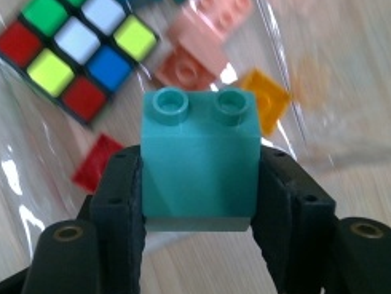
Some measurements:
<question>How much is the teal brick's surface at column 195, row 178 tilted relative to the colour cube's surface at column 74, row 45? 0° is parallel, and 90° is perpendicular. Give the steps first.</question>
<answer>Normal (right, down, forward): x=0.05, y=0.25, z=-0.97
Other normal: x=0.29, y=-0.02, z=-0.96
Result: 20 deg</answer>
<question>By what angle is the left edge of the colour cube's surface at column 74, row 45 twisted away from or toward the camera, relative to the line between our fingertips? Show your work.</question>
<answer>Normal (right, down, forward): x=0.29, y=-0.02, z=-0.96
Line between the fingertips: x=1.00, y=0.01, z=0.08
Result: 12 deg toward</answer>
